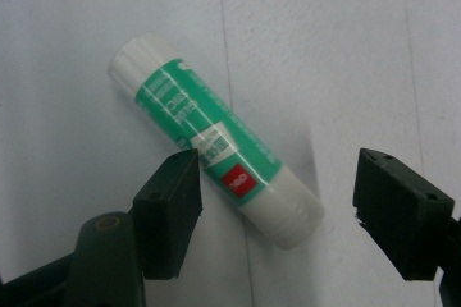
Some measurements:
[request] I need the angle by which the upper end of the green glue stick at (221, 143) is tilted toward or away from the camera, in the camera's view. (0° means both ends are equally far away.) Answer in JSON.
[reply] {"direction": "none", "degrees": 0}
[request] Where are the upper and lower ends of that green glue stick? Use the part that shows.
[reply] (126, 43) and (308, 235)
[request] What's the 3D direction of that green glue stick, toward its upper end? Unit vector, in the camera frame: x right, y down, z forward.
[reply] x=-0.69, y=-0.73, z=-0.05
